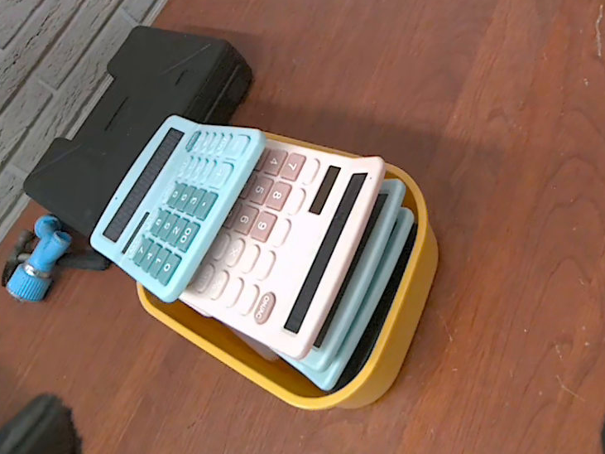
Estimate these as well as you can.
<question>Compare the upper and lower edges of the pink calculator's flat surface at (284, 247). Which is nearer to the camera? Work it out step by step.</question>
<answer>Normal (right, down, forward): [-0.48, -0.43, -0.76]
Result: Lower</answer>
